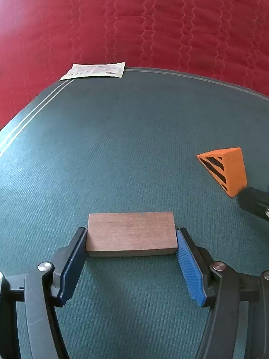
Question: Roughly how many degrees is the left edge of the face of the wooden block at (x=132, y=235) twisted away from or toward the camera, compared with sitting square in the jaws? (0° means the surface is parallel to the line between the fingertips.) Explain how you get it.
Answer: Normal (right, down, forward): (0.01, -0.62, -0.78)
Line between the fingertips: (1.00, 0.01, 0.02)
Result: 1 deg away from the camera

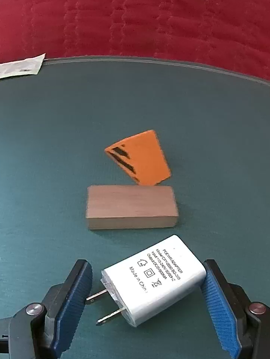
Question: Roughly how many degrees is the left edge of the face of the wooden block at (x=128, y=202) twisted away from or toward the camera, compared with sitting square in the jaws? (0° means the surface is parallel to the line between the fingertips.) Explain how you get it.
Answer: Normal (right, down, forward): (0.09, -0.69, -0.71)
Line between the fingertips: (1.00, 0.00, -0.04)
Result: 7 deg toward the camera

